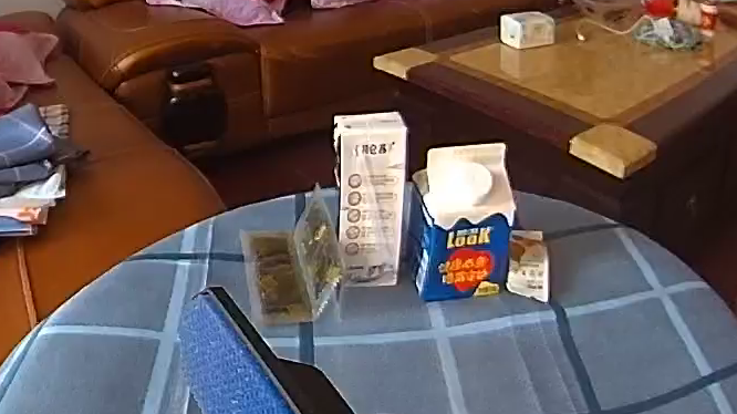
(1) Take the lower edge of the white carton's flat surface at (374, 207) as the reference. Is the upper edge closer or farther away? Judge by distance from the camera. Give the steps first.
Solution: Normal (right, down, forward): x=0.12, y=0.44, z=-0.89
Result: Closer.
